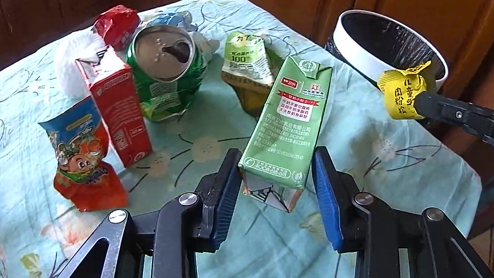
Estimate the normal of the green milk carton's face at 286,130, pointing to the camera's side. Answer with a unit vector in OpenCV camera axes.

(-0.04, -0.53, -0.85)

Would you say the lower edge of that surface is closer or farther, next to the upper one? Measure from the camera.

closer

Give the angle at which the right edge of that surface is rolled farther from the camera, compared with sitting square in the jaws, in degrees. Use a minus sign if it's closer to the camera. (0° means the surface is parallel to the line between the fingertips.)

2

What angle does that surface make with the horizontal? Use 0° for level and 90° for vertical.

7 degrees

